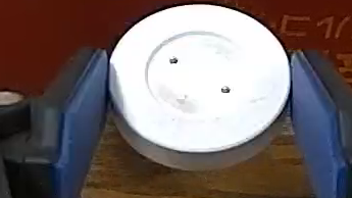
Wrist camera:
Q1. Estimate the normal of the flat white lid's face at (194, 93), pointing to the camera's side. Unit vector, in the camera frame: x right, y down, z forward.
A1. x=0.00, y=-0.51, z=-0.86

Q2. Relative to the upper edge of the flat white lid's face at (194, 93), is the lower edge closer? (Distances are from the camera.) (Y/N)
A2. Y

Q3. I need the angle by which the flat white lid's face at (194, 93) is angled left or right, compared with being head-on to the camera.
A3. Right by 1 deg

